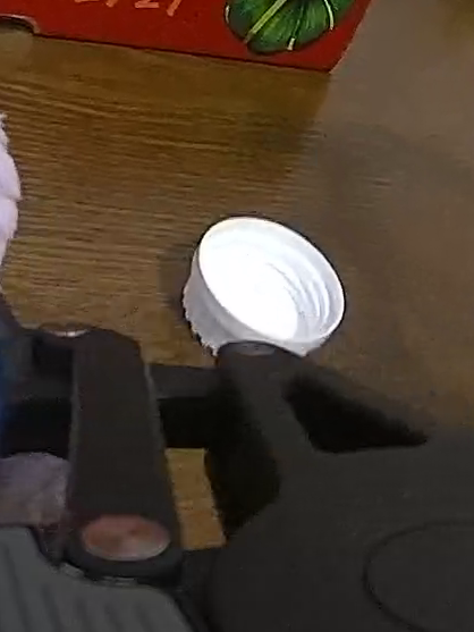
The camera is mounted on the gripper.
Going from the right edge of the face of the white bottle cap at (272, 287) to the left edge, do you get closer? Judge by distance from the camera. yep
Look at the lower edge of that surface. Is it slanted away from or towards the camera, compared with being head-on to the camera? towards
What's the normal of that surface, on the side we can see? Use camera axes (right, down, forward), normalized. [0.40, -0.63, -0.67]
